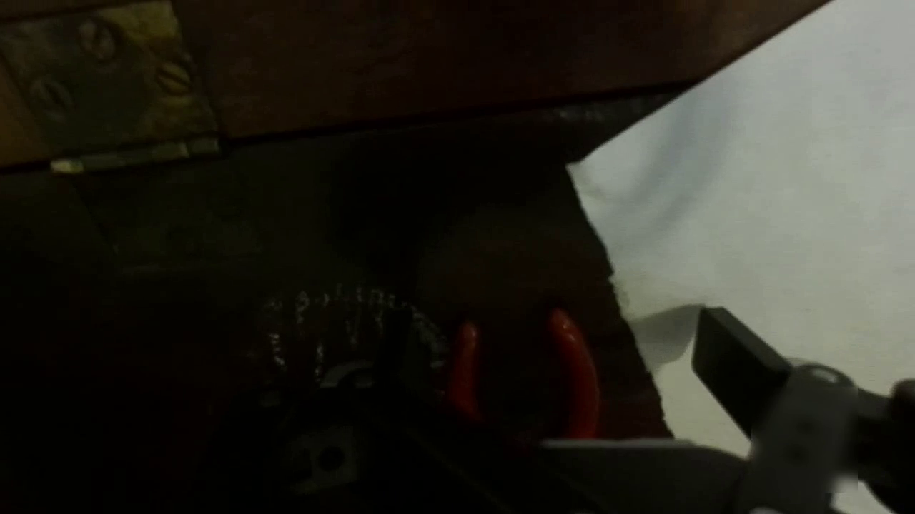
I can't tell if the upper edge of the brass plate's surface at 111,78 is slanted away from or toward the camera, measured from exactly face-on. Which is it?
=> toward
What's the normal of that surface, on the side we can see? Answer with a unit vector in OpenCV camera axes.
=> [0.02, 0.53, -0.85]
